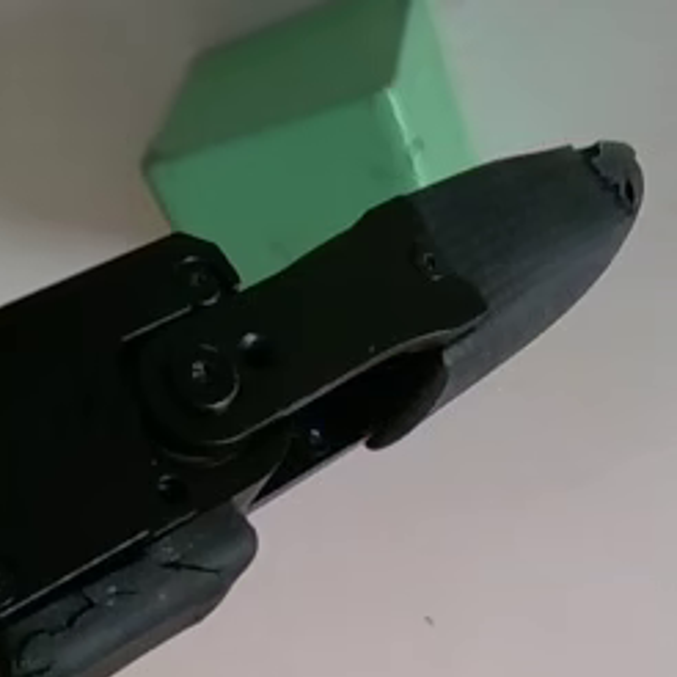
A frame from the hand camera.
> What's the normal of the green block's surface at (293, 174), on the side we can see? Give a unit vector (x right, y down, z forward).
x=-0.10, y=0.52, z=-0.85
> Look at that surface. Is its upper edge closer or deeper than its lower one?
Closer.
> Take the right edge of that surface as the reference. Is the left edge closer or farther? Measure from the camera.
Farther.
